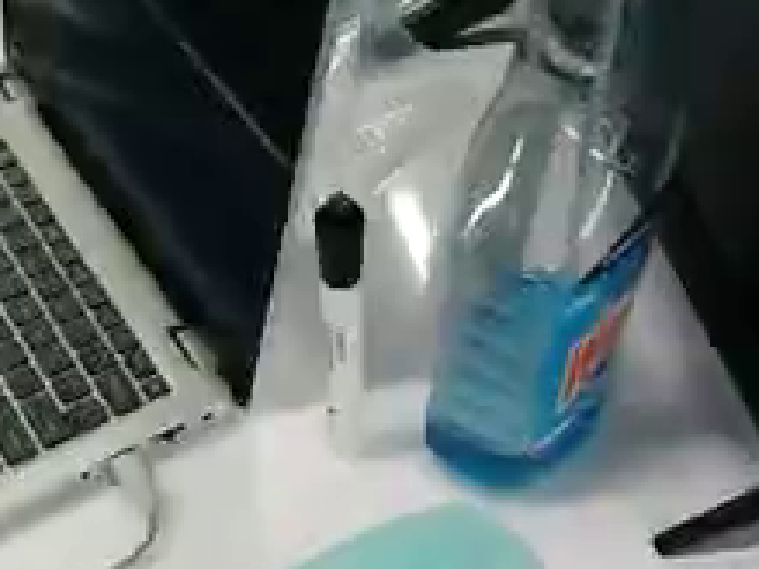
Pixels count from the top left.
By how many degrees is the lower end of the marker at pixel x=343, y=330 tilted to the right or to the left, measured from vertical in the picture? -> 2° right
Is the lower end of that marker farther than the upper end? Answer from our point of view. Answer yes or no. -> Yes
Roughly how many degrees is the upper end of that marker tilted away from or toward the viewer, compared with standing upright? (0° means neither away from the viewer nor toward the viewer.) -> 2° away
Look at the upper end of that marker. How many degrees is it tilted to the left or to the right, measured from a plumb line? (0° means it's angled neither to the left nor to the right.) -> 0°
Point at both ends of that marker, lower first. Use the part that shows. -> x=346, y=452 and x=339, y=192
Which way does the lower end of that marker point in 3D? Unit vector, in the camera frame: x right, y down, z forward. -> (-0.01, 0.80, 0.60)
